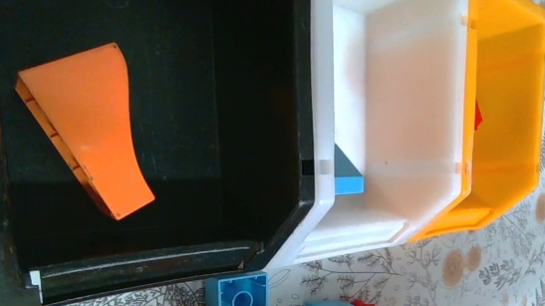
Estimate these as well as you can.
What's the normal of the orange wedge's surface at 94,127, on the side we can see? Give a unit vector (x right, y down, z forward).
(0.56, -0.04, -0.83)
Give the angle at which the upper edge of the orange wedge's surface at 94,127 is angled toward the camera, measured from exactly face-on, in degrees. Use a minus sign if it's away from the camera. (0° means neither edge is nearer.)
-6
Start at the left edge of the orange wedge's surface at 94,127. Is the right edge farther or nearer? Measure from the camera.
farther
